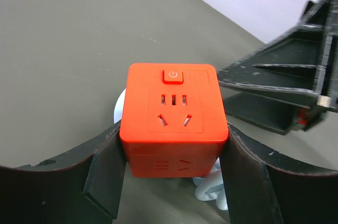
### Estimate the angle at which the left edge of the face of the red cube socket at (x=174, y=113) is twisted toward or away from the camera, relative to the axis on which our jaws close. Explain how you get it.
Normal (right, down, forward): x=0.03, y=-0.50, z=-0.86
Line between the fingertips: x=1.00, y=0.00, z=-0.03
Result: Toward the camera by 4 degrees

